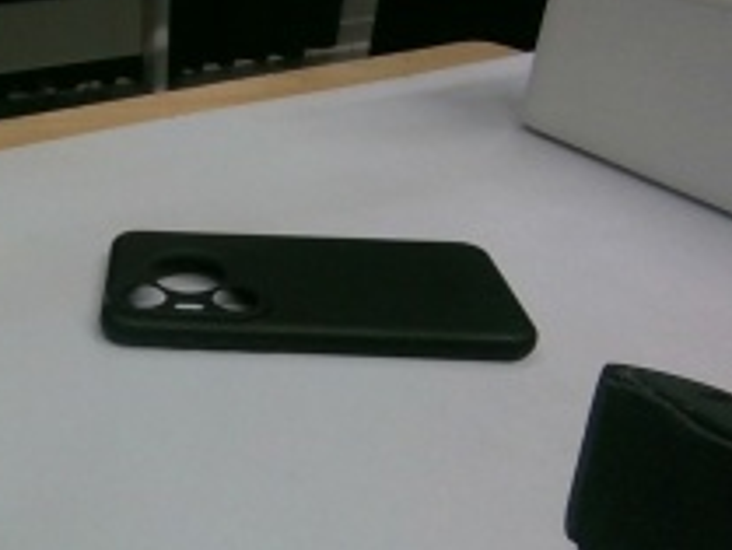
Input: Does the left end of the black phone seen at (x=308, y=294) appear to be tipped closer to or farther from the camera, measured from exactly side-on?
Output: closer
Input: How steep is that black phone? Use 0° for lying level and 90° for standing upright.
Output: 0 degrees
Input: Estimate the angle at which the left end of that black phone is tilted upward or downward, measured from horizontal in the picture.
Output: up by 1 degree
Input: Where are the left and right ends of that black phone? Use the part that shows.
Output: (x=103, y=290) and (x=538, y=299)
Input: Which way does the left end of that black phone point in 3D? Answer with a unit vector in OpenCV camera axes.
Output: x=-0.96, y=-0.03, z=-0.28
